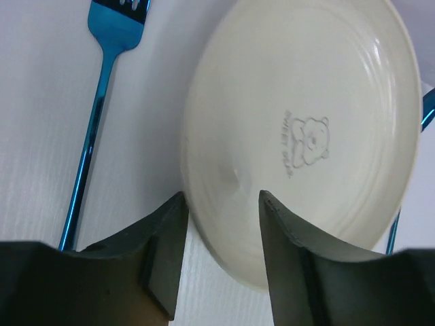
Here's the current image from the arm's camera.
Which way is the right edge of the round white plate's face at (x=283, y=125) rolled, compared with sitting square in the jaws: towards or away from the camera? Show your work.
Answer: Normal (right, down, forward): x=0.43, y=0.17, z=-0.89
Line between the fingertips: x=1.00, y=0.00, z=-0.03
Result: away from the camera
